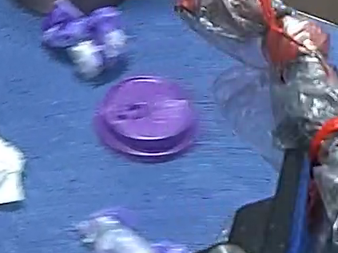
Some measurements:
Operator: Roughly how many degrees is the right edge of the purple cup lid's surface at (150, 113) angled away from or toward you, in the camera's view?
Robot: 0°.
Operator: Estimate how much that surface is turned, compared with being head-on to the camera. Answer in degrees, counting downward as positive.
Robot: -43
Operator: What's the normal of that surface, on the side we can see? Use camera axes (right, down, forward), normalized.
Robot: [0.02, -0.67, -0.75]
